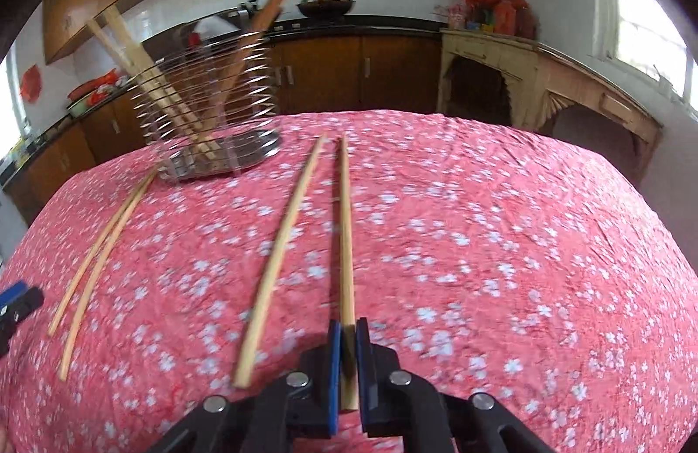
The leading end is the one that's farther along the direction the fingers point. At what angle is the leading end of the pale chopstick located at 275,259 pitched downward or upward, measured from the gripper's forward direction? 35° upward.
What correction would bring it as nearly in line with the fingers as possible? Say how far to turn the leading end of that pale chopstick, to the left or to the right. Turn it 6° to the left.
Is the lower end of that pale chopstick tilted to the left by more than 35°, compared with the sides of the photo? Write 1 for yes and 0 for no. 0
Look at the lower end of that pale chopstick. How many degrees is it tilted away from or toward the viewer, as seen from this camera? 50° toward the viewer.
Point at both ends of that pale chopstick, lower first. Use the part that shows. 239,387 and 322,135
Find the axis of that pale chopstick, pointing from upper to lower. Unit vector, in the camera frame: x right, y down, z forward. x=-0.08, y=0.67, z=-0.74
